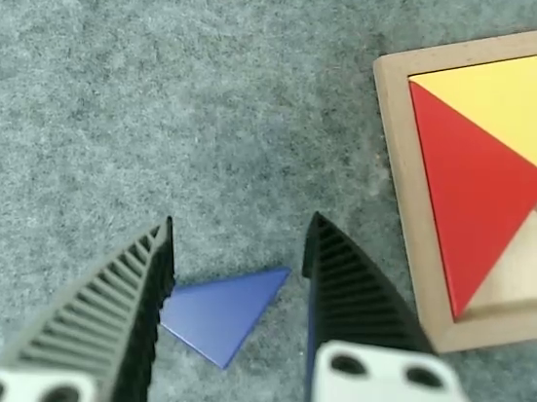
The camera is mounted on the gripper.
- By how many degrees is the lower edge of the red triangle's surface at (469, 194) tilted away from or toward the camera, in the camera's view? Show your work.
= Normal (right, down, forward): x=0.05, y=0.01, z=-1.00
Result: toward the camera by 1°
